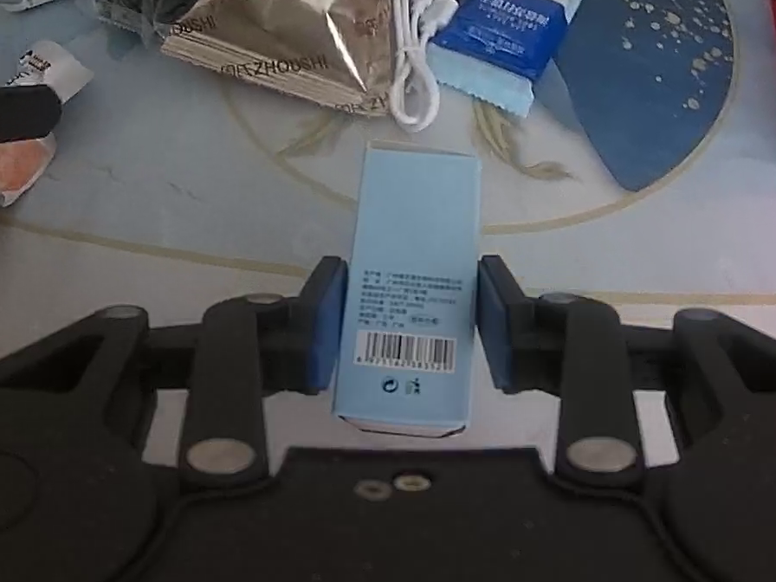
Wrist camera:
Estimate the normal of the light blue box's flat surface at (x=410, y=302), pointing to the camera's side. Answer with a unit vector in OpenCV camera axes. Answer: x=0.00, y=-0.32, z=-0.95
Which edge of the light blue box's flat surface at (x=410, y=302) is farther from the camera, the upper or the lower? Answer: Upper
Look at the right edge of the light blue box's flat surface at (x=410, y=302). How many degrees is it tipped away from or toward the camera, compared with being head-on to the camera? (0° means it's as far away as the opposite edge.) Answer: Away by 2°
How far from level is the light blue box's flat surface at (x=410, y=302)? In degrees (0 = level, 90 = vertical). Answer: 4°
